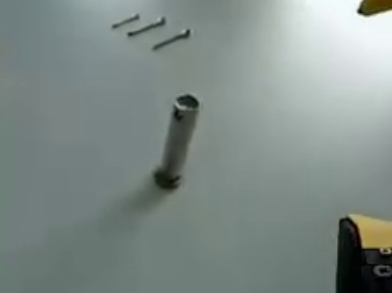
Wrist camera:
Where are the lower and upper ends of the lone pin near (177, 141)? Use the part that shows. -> (164, 188) and (190, 94)
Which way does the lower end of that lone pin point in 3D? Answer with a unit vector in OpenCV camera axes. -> (-0.21, 0.67, 0.71)
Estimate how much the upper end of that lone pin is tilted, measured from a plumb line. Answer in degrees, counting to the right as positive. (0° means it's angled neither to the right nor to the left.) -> 0
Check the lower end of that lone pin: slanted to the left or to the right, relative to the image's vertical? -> Left.
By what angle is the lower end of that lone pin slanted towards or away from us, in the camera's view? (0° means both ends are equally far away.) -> 47 degrees away.
